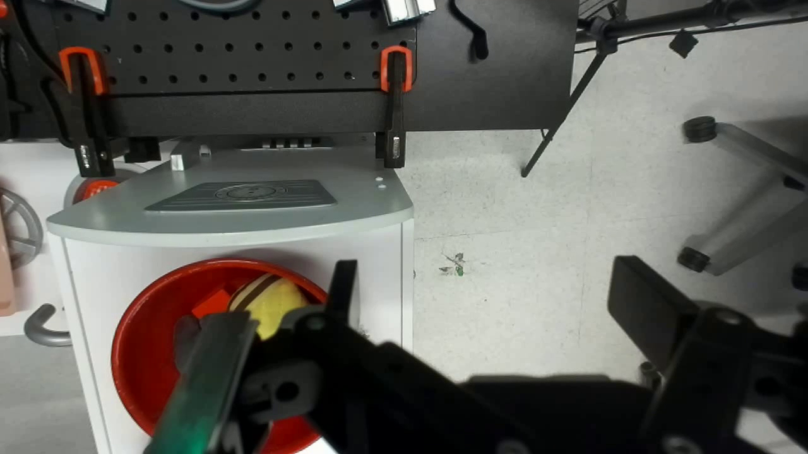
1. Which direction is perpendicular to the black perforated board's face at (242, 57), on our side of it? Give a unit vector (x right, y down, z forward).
(0.10, 0.29, -0.95)
